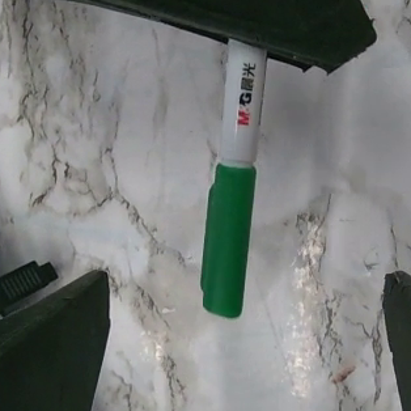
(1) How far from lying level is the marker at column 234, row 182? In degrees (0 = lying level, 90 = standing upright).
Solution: 1 degree
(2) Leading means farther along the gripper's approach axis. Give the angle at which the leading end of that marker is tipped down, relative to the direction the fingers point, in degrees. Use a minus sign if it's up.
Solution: -53
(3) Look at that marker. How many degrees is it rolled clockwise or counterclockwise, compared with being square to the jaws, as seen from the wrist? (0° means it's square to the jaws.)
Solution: 9 degrees clockwise
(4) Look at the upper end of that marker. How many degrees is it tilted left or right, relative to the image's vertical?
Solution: 6 degrees right
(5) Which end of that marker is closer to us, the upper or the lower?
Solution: Upper
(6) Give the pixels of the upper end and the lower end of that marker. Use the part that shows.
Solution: column 249, row 43 and column 219, row 316
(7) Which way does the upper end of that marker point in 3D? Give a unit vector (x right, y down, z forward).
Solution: (0.10, -0.97, -0.20)
